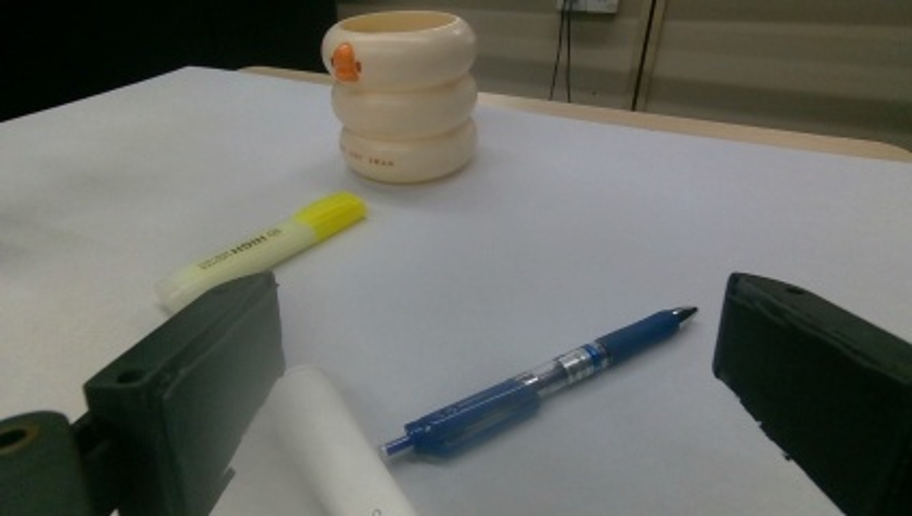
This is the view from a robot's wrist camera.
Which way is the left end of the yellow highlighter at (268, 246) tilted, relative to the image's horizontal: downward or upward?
down
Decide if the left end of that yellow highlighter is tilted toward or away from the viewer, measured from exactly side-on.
toward
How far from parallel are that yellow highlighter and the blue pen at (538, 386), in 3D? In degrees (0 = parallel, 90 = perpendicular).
22°
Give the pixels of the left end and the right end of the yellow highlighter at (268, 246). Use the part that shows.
(160, 298) and (362, 201)
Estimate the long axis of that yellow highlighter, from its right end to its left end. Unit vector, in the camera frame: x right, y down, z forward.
(-0.64, 0.44, -0.63)
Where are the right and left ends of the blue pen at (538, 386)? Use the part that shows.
(694, 306) and (385, 463)
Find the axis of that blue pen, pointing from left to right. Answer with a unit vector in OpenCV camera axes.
(0.88, -0.32, 0.35)
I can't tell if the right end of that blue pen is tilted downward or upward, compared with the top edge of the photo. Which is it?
up
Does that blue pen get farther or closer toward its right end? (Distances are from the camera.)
farther
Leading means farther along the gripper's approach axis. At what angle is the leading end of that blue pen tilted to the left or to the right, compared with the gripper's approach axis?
right by 64°
